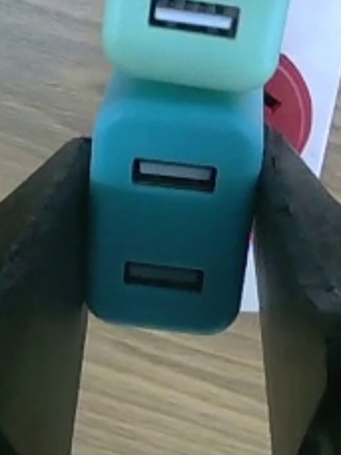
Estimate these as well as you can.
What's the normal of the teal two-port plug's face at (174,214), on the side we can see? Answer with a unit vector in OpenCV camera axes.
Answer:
(-0.11, 0.48, -0.87)
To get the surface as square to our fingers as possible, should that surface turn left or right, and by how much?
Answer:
turn it right by 5 degrees
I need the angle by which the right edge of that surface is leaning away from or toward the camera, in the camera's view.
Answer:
toward by 7 degrees
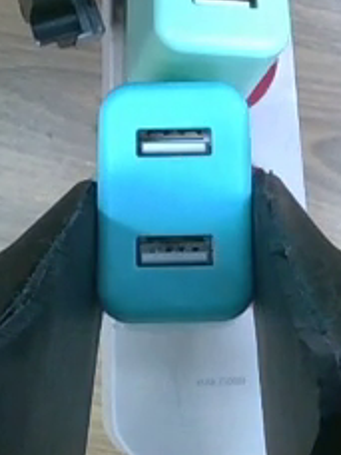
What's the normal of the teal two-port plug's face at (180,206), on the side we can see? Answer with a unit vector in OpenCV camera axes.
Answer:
(-0.06, 0.14, -0.99)
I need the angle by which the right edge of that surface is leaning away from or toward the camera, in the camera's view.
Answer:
toward by 3 degrees
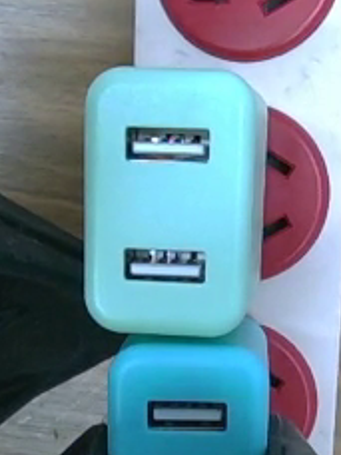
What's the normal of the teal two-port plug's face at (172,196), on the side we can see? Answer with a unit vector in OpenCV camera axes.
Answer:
(-0.14, 0.03, -0.99)
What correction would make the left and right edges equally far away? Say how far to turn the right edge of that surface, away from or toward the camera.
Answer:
turn it away from the camera by 8 degrees
